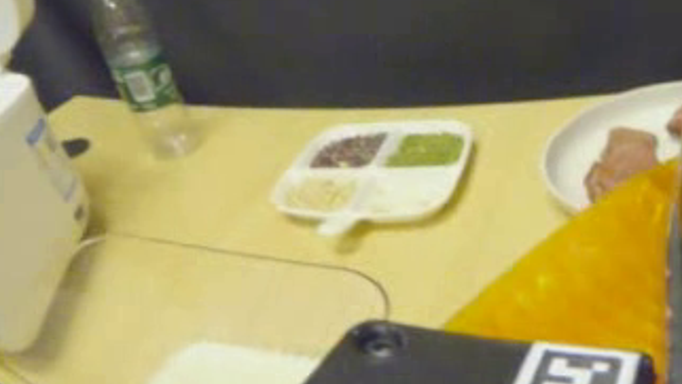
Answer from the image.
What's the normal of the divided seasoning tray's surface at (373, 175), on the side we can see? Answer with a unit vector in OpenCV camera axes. [-0.32, -0.79, -0.53]
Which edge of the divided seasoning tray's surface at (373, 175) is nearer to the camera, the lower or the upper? lower
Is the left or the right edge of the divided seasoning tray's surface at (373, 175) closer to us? right
